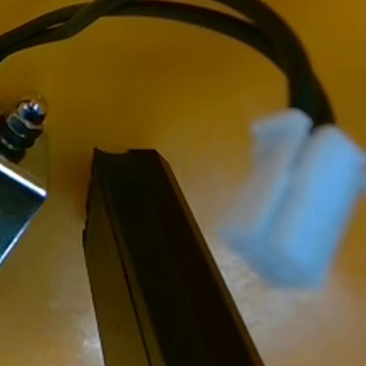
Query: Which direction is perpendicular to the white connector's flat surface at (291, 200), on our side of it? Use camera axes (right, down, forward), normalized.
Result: [0.18, 0.59, -0.78]
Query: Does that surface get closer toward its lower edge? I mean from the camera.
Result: No.
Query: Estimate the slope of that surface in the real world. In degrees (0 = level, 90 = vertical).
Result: 2 deg.
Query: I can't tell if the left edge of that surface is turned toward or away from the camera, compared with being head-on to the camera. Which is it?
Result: Toward the camera.
